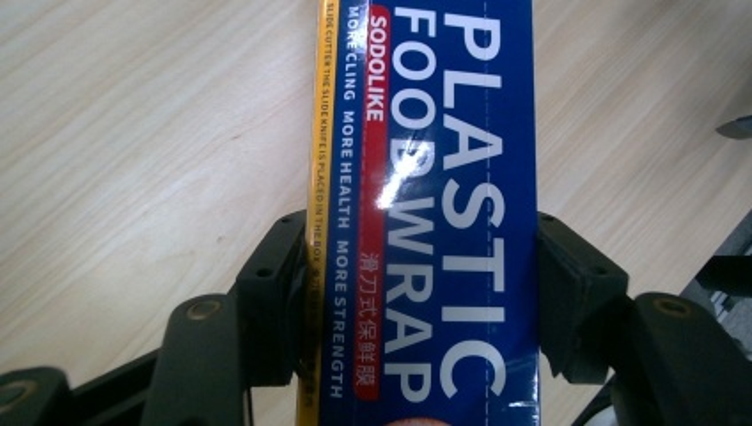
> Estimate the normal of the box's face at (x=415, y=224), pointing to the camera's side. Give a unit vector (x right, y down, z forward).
[0.08, -0.16, -0.98]
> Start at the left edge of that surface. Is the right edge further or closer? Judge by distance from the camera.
further
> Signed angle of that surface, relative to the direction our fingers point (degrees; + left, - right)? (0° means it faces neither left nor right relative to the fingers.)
-5
